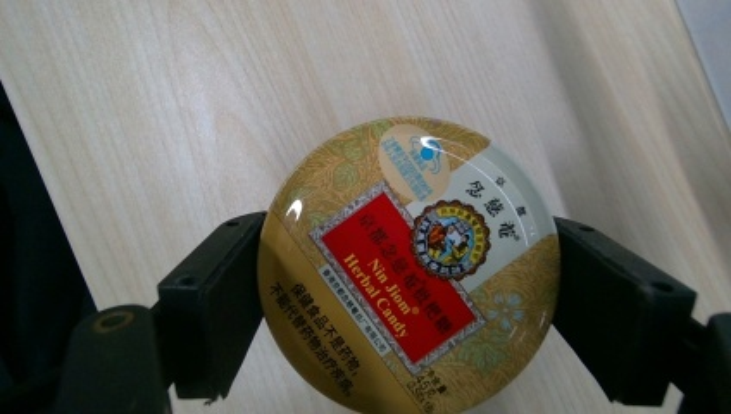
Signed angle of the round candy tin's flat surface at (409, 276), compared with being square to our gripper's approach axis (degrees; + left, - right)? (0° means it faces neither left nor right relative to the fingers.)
0
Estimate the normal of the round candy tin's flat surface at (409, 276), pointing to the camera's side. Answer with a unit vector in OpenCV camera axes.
[0.01, 0.00, -1.00]
